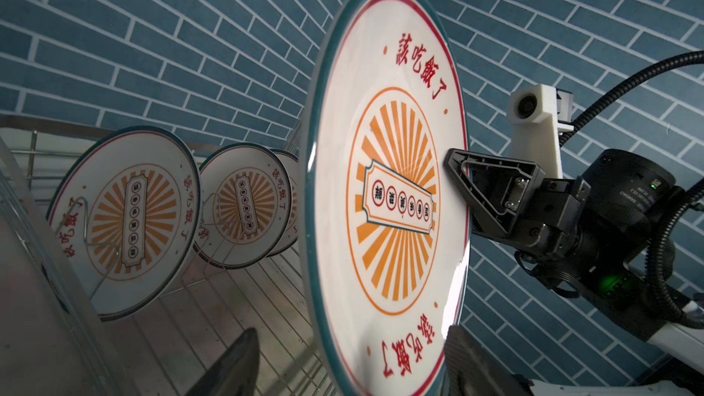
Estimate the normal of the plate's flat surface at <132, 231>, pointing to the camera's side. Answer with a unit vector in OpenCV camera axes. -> [-0.15, -0.22, -0.96]
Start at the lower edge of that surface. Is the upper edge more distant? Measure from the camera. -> Yes
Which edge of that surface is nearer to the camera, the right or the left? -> The right edge
